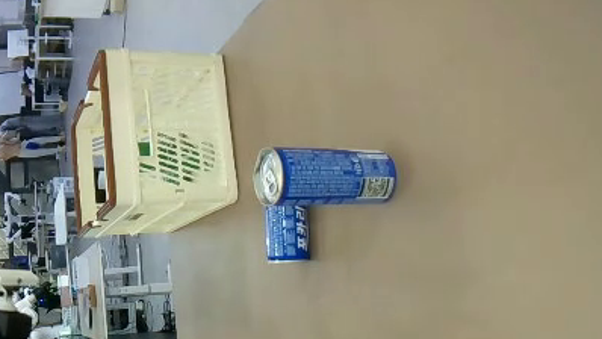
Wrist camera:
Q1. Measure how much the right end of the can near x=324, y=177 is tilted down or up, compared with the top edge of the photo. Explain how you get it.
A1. Ends: right x=395, y=180; left x=253, y=176
Result: down by 2 degrees

